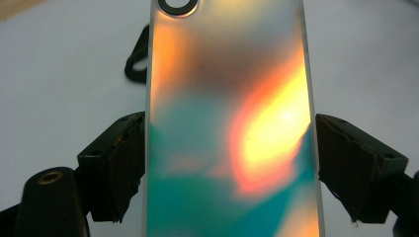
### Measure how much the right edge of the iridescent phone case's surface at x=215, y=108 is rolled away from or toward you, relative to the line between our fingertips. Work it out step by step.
Normal (right, down, forward): [0.02, -0.17, -0.98]
Line between the fingertips: [1.00, 0.00, 0.00]
Result: 1 deg away

